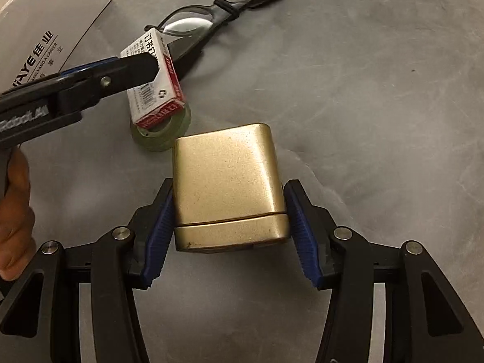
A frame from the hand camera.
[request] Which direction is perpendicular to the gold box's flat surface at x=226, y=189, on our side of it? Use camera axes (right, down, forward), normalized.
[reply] (-0.10, -0.27, -0.96)
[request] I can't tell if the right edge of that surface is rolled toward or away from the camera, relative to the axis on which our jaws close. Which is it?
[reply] toward the camera
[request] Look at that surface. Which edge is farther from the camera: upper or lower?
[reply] the upper edge
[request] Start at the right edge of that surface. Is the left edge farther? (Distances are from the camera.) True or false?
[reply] true
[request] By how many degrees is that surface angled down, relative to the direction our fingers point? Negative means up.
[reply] -45
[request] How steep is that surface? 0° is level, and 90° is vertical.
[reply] 8°
